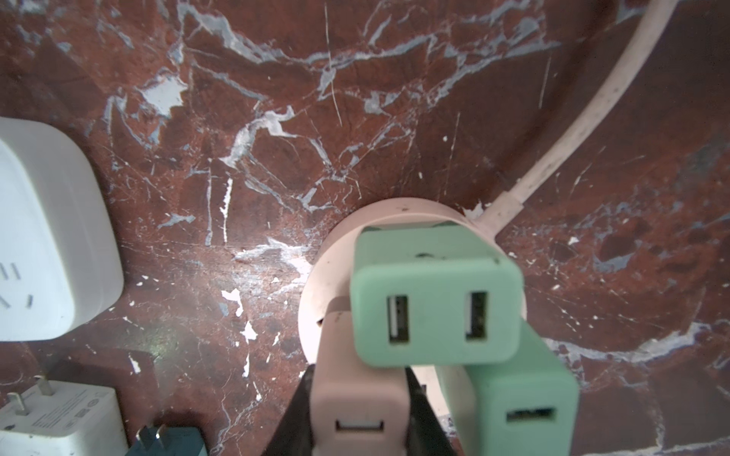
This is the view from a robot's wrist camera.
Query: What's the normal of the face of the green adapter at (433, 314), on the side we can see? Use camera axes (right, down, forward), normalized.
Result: x=-0.03, y=0.22, z=-0.98
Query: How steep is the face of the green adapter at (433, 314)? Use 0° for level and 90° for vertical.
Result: 5 deg
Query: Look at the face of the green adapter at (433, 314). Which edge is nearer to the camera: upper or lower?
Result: upper
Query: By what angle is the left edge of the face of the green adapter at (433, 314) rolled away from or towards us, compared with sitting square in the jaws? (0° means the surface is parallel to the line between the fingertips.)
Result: 5 deg away
